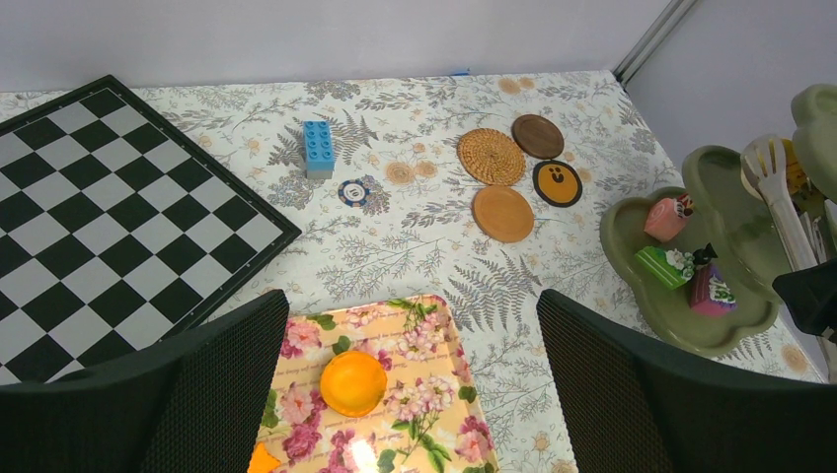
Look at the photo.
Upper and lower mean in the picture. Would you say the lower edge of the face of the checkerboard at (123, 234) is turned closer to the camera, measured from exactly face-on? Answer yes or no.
yes
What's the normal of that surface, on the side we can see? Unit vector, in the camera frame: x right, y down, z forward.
[0.24, -0.47, -0.85]
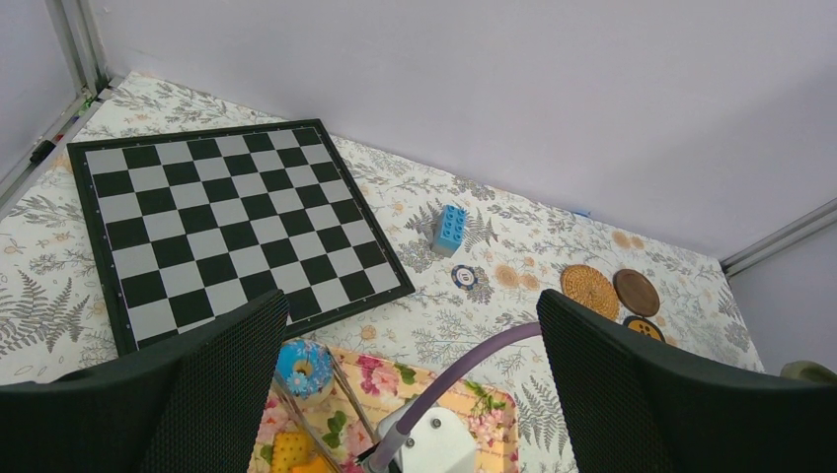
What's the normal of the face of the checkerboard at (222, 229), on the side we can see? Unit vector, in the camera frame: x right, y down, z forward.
[0.34, -0.56, -0.76]
